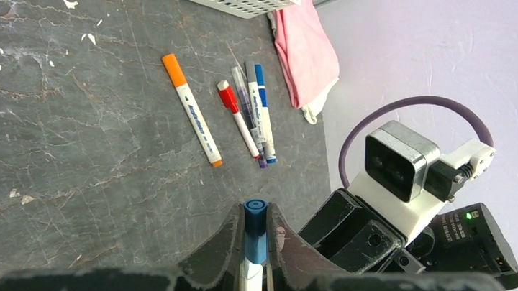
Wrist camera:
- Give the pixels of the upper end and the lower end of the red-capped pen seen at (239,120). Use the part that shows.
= (221,81) and (257,158)
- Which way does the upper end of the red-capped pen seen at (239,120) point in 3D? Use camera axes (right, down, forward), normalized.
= (-0.36, -0.80, -0.48)
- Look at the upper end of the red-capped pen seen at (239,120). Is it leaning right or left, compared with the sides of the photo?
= Left
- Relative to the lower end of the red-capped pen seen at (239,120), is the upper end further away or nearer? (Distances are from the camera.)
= Nearer
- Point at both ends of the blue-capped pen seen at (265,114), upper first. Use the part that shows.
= (258,63) and (272,163)
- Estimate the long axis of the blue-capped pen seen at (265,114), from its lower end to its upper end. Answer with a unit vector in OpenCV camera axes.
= (-0.13, -0.99, 0.11)
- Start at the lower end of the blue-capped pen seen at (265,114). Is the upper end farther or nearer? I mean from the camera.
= Farther
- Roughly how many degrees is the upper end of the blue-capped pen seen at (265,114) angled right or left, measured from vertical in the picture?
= Left by 8 deg
